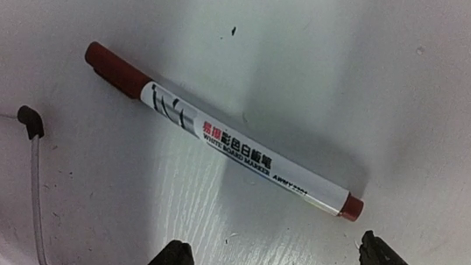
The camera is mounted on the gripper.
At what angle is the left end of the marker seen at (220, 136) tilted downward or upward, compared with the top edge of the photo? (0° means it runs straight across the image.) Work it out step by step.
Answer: Ends: left (86, 50); right (360, 214)
Result: 31 deg upward.
